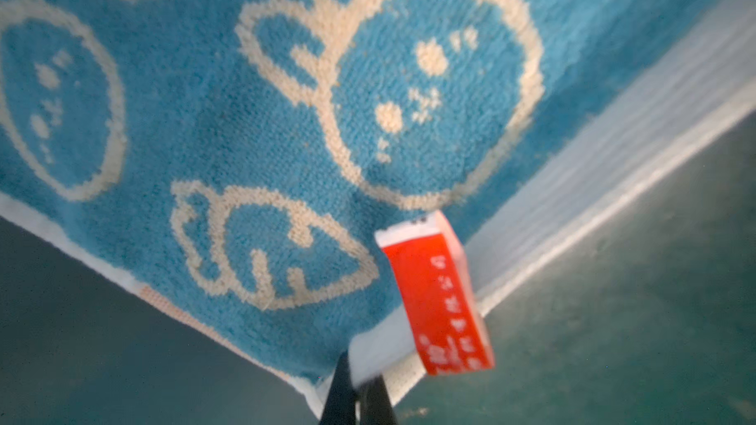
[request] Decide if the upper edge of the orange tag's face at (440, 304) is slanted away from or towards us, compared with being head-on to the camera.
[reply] Towards.
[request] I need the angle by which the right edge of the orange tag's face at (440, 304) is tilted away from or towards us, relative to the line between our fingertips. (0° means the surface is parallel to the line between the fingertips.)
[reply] 14° towards.
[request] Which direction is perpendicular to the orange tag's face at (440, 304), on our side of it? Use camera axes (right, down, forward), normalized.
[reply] [-0.15, 0.27, -0.95]
